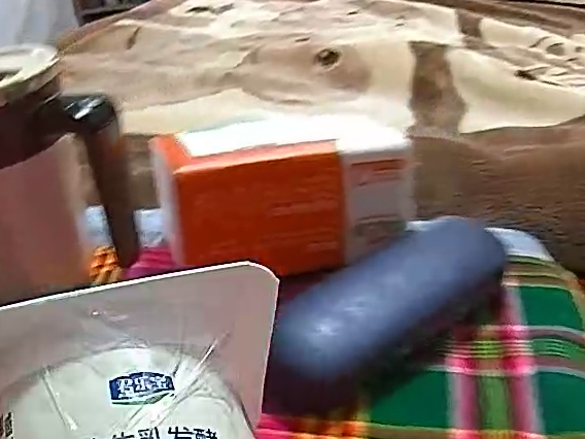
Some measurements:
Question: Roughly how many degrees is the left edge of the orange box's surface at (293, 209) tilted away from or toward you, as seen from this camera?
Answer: Toward by 18°.

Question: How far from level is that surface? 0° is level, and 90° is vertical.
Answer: 82°.

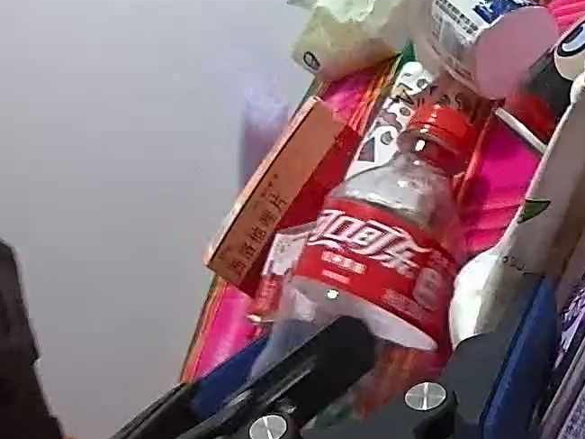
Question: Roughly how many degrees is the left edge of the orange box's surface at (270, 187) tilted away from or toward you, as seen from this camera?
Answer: Toward by 3°.

